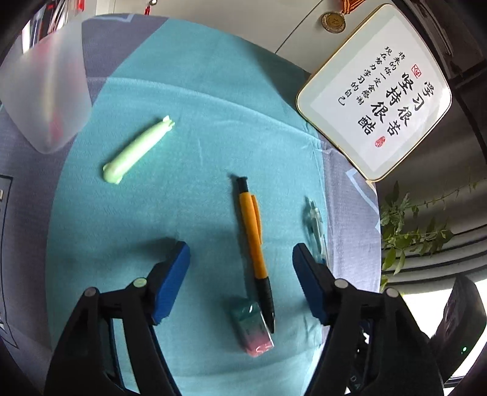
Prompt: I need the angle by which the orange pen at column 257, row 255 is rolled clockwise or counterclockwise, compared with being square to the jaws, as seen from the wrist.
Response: 11 deg CCW

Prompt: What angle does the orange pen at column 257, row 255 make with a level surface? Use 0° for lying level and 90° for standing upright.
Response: 0 deg

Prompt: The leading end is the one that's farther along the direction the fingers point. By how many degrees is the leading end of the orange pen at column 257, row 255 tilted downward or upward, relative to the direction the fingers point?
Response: 63 deg up

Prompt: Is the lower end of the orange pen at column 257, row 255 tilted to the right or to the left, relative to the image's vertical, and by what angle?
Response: 10 deg right

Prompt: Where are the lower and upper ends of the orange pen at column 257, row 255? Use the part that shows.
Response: column 271, row 333 and column 243, row 177

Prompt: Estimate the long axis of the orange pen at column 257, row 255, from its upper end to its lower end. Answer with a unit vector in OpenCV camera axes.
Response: (0.17, 0.96, -0.20)

